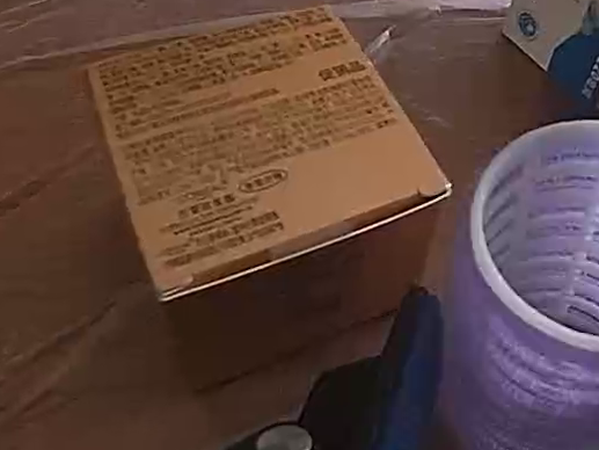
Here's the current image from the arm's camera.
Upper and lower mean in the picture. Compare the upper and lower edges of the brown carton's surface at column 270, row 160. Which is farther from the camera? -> the upper edge
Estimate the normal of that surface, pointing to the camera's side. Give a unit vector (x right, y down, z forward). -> (0.04, -0.54, -0.84)
